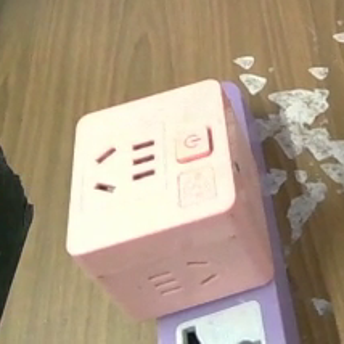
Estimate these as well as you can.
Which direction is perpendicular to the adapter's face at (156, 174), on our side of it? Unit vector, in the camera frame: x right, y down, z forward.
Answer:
(-0.33, -0.51, -0.79)
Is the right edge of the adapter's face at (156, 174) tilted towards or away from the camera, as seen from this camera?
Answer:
Towards
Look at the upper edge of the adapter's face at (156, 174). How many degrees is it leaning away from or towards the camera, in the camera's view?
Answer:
33° away
